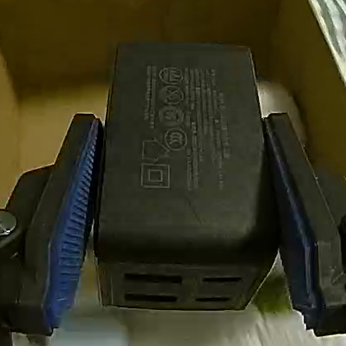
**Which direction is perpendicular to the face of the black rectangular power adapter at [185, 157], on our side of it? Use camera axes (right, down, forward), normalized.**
(0.01, -0.53, -0.85)

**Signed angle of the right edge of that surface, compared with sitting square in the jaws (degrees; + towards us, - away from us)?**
-1

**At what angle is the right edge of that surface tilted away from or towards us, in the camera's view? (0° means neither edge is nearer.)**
Away by 2°

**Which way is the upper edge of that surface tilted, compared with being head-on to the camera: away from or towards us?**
Away

